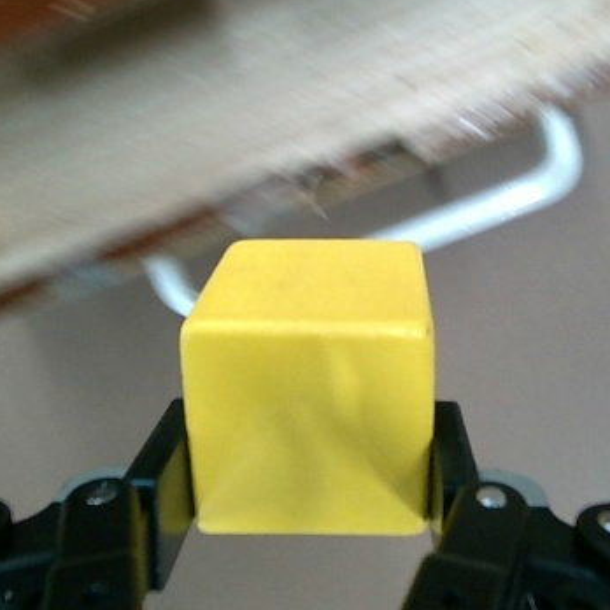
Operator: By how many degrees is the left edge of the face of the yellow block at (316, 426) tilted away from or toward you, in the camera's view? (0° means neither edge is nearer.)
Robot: 5 degrees away
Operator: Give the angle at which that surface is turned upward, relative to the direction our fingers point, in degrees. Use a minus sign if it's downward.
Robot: -7
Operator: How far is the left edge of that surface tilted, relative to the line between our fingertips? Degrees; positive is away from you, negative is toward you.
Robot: 1
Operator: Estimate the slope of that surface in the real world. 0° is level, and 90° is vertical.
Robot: 10 degrees
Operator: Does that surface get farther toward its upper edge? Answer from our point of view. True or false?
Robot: false
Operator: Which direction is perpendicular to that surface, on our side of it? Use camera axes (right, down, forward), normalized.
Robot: x=-0.09, y=0.39, z=-0.92
